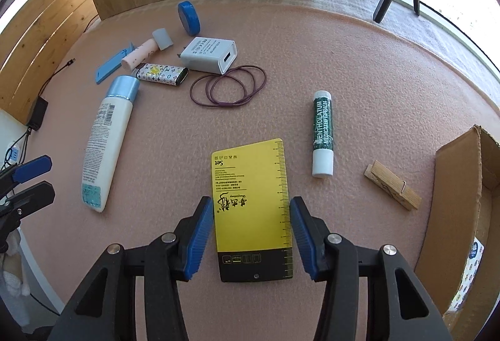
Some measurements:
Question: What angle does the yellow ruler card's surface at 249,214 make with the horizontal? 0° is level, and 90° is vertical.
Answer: 4°

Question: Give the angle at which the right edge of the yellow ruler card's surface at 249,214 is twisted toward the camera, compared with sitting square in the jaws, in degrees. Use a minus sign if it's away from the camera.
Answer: 5

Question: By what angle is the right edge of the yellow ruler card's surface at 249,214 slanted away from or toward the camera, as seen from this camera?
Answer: Toward the camera by 5°

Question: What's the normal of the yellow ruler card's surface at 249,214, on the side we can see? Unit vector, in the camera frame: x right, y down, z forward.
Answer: x=-0.09, y=-0.16, z=-0.98

